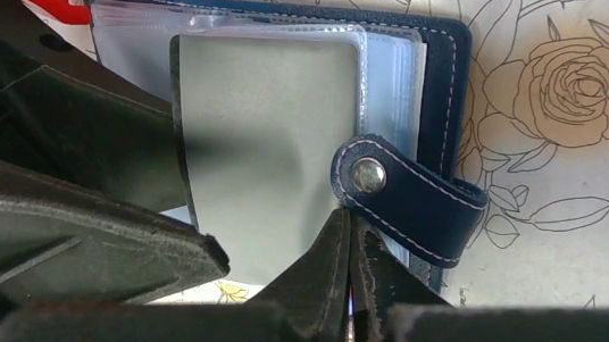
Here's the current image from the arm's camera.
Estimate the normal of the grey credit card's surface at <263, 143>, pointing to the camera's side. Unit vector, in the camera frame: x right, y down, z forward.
x=-0.33, y=0.40, z=-0.86
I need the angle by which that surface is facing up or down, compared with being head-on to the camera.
down by 23°
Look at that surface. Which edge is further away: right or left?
the left edge
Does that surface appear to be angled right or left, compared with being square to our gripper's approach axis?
left
